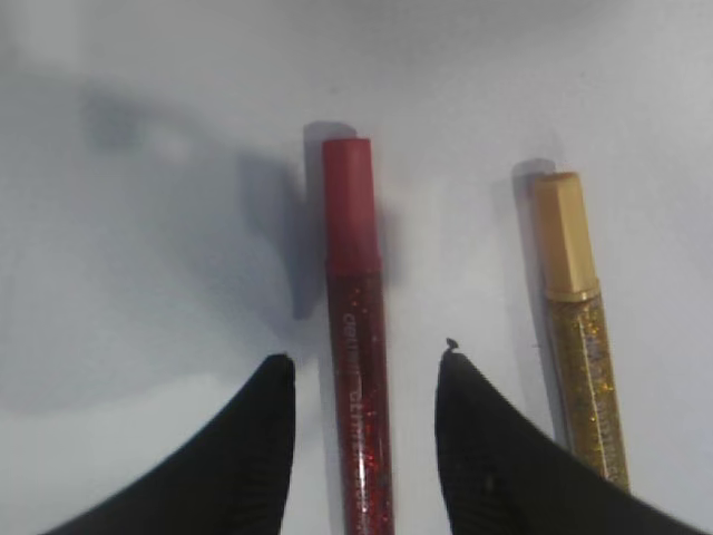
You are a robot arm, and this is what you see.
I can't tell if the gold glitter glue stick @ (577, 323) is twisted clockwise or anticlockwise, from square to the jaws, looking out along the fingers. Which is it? Anticlockwise
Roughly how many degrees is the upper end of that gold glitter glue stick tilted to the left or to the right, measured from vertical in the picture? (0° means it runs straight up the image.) 8° left
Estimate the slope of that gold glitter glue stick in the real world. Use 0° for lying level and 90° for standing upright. 0°
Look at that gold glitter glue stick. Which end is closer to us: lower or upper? Upper
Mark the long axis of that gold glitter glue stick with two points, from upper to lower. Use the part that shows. (556, 174) and (602, 488)
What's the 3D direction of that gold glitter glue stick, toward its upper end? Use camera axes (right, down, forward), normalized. x=-0.23, y=-0.93, z=-0.28
